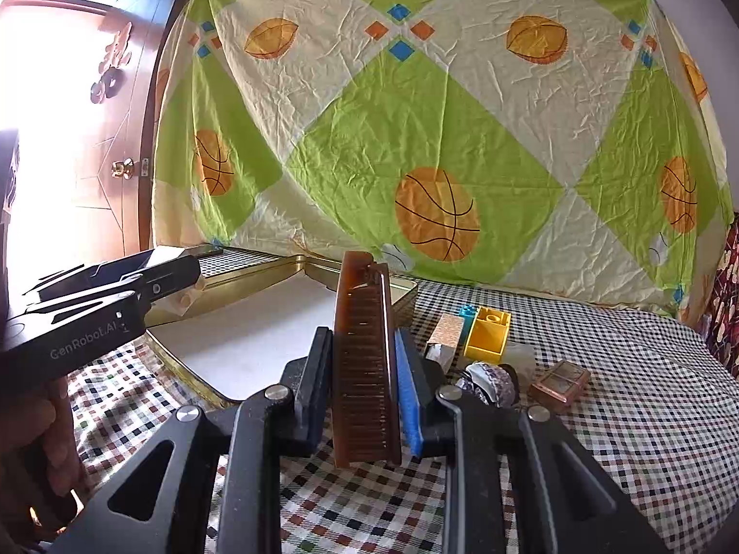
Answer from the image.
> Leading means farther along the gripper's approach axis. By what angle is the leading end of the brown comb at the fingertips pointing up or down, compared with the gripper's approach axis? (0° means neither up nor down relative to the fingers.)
36° up.
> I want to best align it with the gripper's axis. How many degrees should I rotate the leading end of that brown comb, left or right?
Turn it 2° right.
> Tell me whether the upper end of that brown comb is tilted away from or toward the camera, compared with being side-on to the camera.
Away.
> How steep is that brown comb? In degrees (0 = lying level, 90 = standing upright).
36°.
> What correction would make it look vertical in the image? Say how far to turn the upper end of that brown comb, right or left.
Turn it 2° right.
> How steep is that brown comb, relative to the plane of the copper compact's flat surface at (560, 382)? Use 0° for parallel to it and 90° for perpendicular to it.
37°.
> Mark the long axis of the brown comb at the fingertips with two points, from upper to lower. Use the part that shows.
(361, 251) and (368, 467)
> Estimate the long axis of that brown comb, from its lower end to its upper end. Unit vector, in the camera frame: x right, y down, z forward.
[-0.04, -0.81, 0.58]
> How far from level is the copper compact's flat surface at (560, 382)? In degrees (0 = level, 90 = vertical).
3°.
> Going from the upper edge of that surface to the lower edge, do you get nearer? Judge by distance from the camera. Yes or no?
Yes.
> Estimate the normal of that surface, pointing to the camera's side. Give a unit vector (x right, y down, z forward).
[0.07, -0.96, -0.28]
